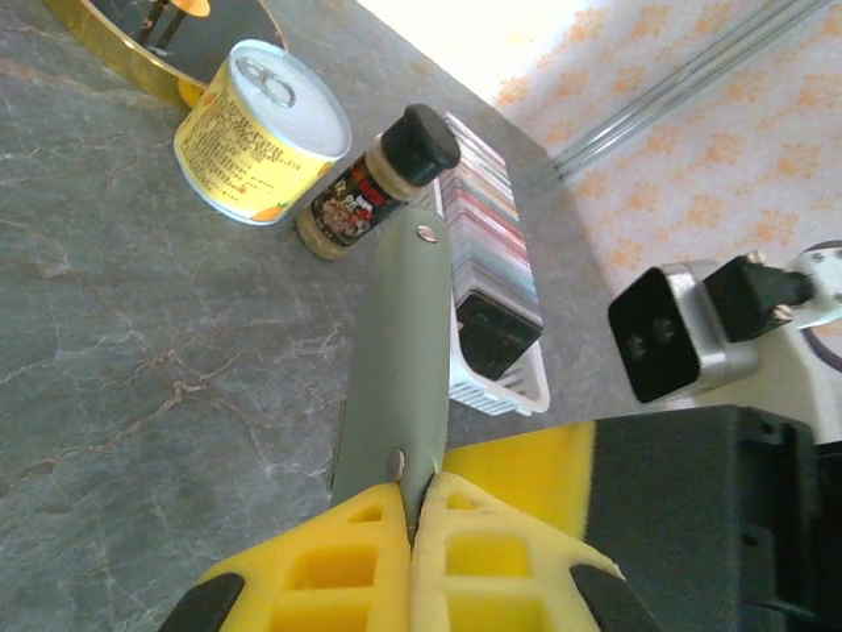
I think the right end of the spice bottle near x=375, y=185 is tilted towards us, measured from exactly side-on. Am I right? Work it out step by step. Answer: Ends: right x=444, y=122; left x=308, y=246
Axis, left to right (right, down, forward): [0.71, -0.47, -0.53]
Result: Yes.
